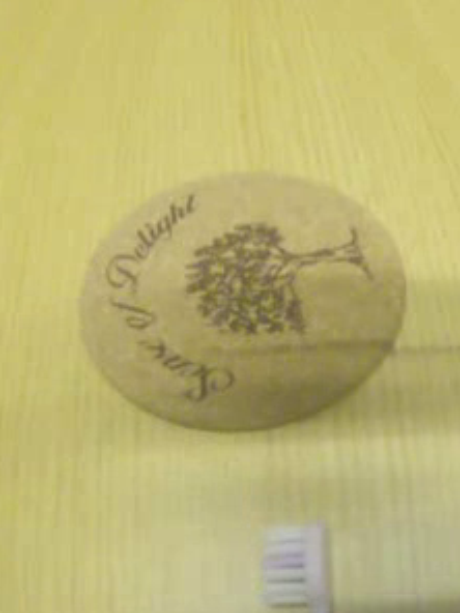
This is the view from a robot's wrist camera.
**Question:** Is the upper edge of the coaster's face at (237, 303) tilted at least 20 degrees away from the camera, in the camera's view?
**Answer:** Yes.

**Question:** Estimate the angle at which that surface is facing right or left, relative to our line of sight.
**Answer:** 7 degrees left.

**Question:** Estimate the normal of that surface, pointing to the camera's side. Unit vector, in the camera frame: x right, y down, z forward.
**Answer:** (-0.11, -0.54, -0.84)

